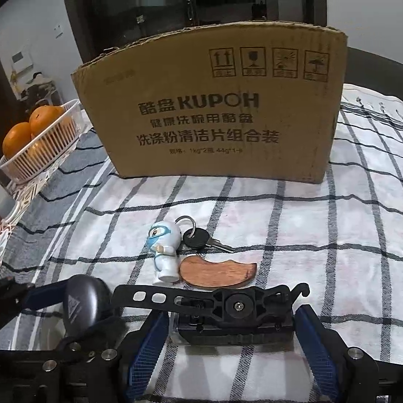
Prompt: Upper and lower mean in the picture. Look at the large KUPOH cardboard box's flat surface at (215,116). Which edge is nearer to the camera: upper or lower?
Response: the upper edge

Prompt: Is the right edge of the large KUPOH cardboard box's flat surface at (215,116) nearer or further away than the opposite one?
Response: nearer

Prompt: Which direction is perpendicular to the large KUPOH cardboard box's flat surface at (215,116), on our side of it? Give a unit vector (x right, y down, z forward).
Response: (-0.24, 0.76, -0.61)

